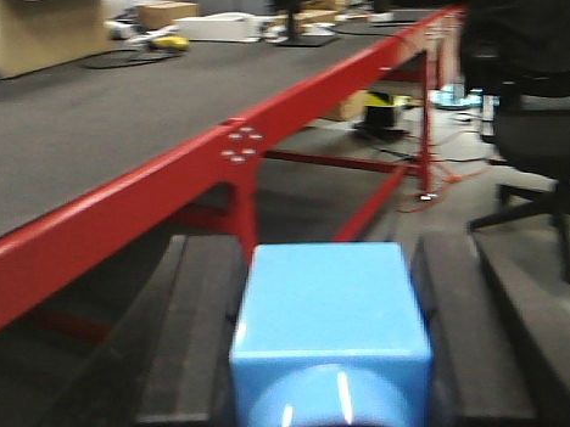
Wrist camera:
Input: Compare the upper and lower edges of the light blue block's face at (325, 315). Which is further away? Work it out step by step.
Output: Normal (right, down, forward): [-0.02, -0.88, -0.48]
Result: The upper edge.
